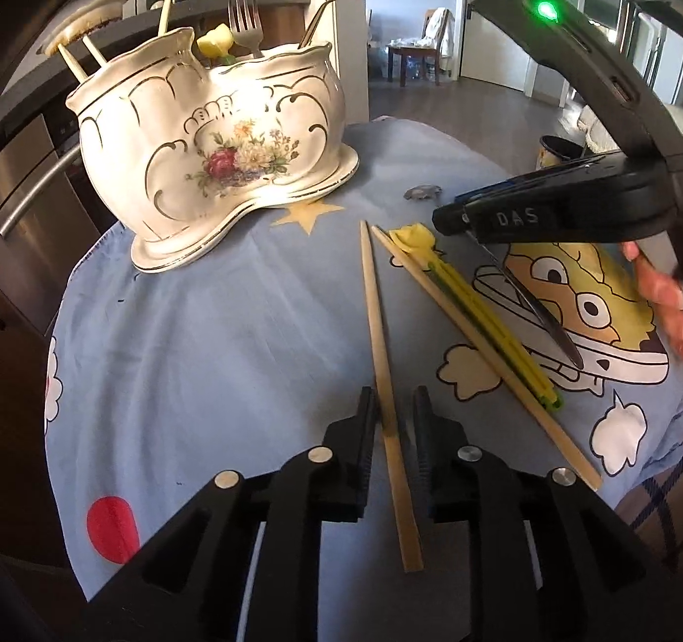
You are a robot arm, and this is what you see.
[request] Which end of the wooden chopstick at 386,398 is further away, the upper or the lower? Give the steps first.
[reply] Ends: lower 413,571; upper 362,220
Axis, upper to lower (right, down, forward): x=0.05, y=0.83, z=-0.56
Result: upper
